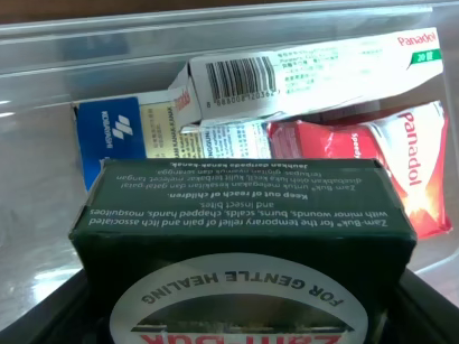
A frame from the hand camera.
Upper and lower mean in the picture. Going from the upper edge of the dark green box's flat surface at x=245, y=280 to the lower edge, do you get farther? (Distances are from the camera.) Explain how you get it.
Normal (right, down, forward): [-0.03, 0.55, -0.83]
Result: yep
